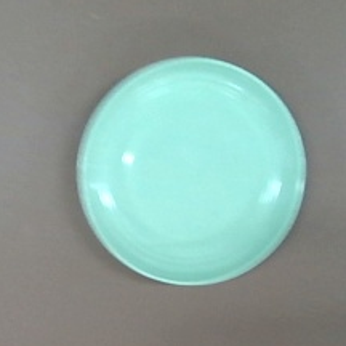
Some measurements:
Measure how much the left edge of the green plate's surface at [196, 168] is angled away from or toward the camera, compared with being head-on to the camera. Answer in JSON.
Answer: {"direction": "toward", "degrees": 6}
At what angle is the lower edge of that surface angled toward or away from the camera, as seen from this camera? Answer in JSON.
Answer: {"direction": "none", "degrees": 0}
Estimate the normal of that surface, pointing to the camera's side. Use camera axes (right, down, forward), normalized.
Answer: (0.06, 0.00, -1.00)
